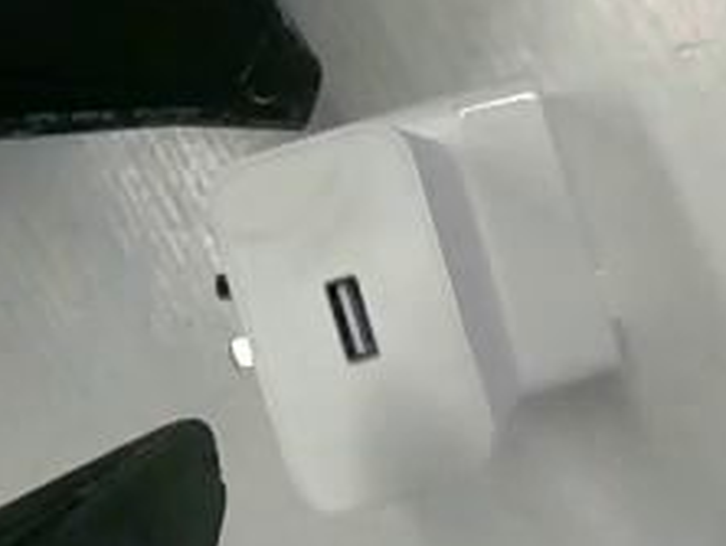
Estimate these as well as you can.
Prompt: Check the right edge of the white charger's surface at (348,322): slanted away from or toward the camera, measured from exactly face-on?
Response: toward

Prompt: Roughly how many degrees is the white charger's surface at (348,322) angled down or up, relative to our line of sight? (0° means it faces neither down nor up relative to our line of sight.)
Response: 7 degrees down

